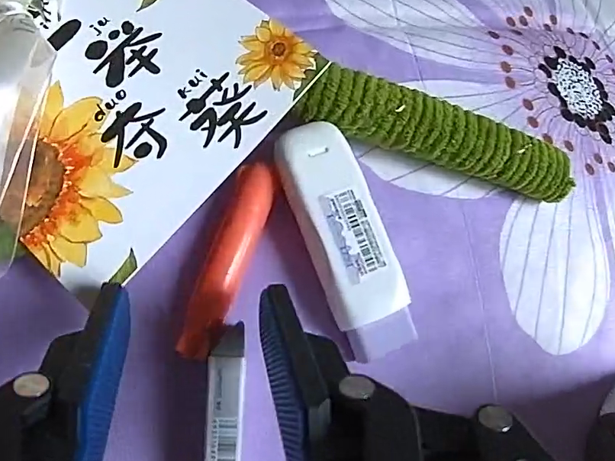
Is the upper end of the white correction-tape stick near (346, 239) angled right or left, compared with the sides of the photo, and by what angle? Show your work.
Ends: upper (304, 124); lower (383, 356)
Result: 19 degrees left.

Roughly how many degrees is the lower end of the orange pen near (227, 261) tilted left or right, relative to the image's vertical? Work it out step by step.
Ends: lower (189, 358); upper (264, 163)
Result: 21 degrees left.

